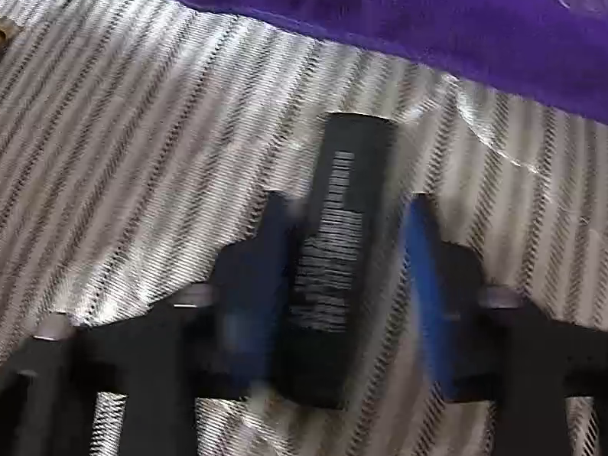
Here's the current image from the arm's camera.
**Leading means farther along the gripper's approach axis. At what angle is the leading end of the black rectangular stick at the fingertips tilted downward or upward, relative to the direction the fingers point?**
46 degrees up

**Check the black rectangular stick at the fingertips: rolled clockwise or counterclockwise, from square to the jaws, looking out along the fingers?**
CW

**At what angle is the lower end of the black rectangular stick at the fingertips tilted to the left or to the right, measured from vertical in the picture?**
11 degrees left

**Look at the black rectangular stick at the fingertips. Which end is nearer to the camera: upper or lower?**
lower

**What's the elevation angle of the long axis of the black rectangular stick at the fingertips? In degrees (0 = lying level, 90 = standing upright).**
2 degrees

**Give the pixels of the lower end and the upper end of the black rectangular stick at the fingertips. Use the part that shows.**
(304, 406) and (360, 113)

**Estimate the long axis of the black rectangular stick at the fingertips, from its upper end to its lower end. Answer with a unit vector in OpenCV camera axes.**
x=-0.21, y=0.96, z=-0.19

